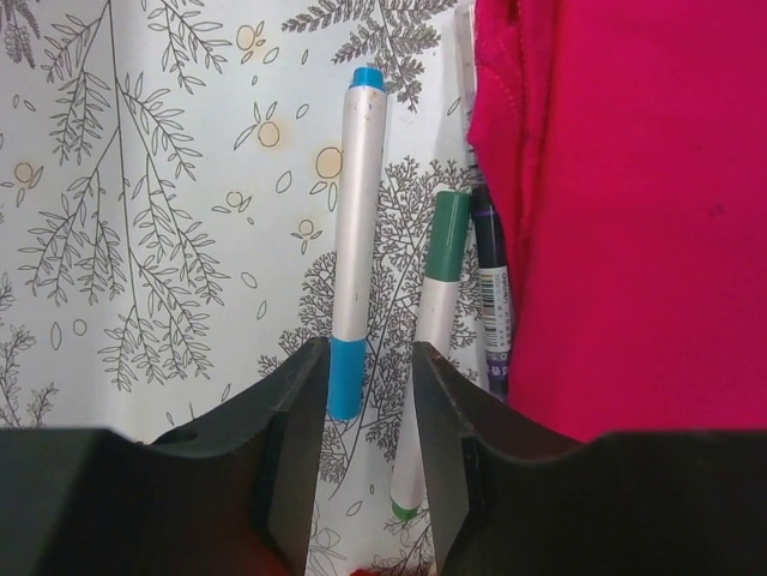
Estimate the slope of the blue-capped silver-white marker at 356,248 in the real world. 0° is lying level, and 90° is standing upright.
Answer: 2 deg
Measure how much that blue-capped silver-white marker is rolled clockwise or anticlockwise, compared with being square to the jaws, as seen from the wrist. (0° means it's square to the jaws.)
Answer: clockwise by 6 deg
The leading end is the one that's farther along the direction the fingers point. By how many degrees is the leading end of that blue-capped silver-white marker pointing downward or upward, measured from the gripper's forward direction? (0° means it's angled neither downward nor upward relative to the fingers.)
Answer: upward by 47 deg
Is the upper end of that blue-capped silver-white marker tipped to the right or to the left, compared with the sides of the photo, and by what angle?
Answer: to the right by 4 deg
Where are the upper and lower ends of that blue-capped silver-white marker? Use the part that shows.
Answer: 370,67 and 343,419
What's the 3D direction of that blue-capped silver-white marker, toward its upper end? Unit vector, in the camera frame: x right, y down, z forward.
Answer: (0.08, -0.99, -0.11)
